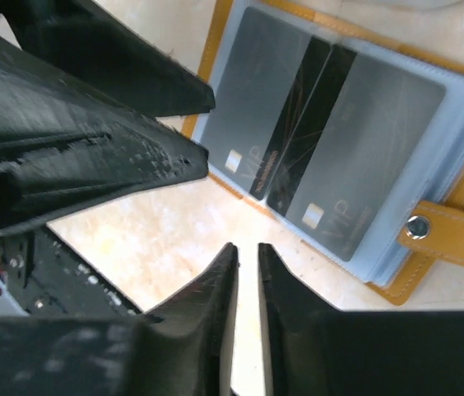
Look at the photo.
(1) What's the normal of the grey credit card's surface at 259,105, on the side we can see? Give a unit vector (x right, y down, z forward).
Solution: (-0.65, 0.14, -0.75)
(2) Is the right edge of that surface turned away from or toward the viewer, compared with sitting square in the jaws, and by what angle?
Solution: Toward the viewer by 37 degrees
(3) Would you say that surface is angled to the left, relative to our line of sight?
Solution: Yes
